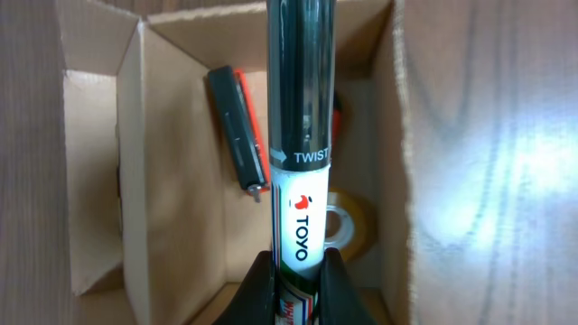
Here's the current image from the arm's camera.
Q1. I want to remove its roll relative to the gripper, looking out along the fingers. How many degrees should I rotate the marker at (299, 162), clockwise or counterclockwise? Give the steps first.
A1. Ends: upper (301, 0); lower (297, 324)
Axis, lower to upper (right, down, forward): x=0.00, y=-0.96, z=-0.29
Fingers: x=0.01, y=-0.44, z=0.90
Result: 0°.

